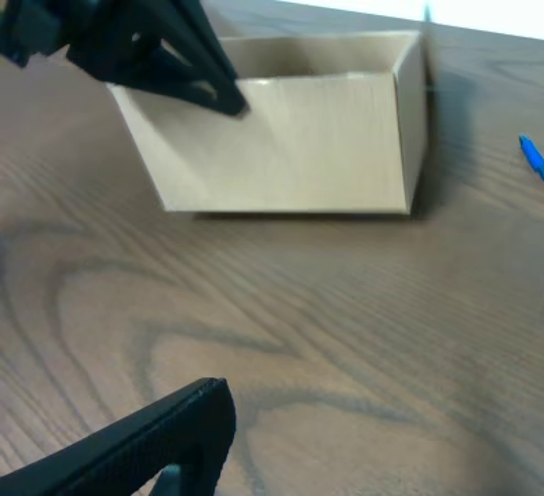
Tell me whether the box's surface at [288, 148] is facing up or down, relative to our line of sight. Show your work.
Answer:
Normal (right, down, forward): [-0.33, 0.64, -0.70]
Result: down
